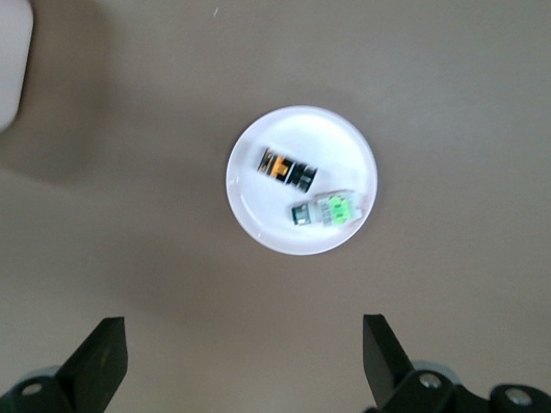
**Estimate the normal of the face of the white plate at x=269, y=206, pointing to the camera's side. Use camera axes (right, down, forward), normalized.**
x=-0.09, y=0.24, z=-0.97

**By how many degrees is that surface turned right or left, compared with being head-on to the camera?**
left by 6°

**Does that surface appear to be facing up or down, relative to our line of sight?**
down

